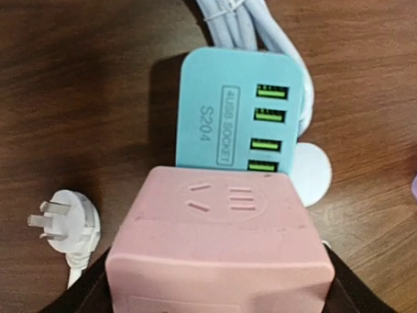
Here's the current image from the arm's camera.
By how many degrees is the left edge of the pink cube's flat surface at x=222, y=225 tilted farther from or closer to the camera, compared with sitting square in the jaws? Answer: Closer to the camera by 4°.
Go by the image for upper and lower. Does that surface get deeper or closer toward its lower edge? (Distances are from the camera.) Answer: Closer.
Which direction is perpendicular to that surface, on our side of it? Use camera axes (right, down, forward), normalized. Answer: [0.06, -0.93, -0.37]
